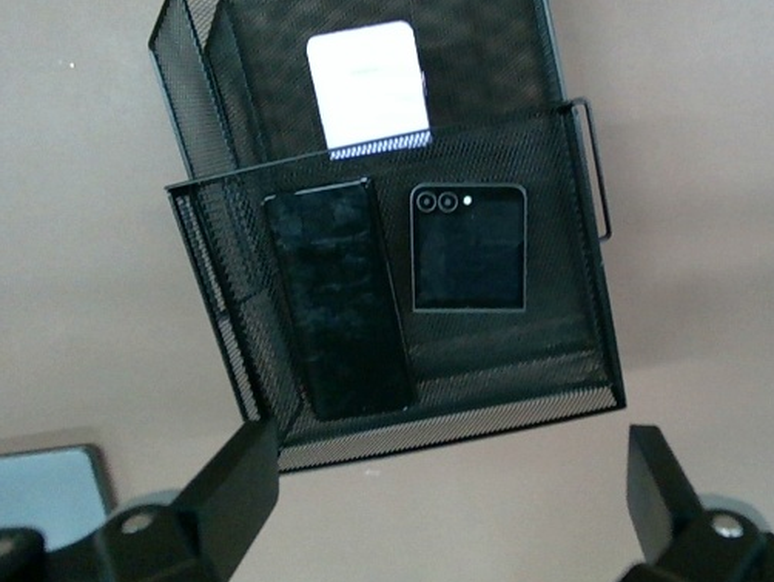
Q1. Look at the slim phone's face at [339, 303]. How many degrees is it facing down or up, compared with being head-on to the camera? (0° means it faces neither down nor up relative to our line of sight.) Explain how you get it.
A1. Normal (right, down, forward): (-0.18, 0.32, -0.93)
Result: Down by 20°

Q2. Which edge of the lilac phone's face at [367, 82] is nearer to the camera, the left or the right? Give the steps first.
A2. Normal (right, down, forward): (-0.17, 0.28, -0.94)
Result: The right edge

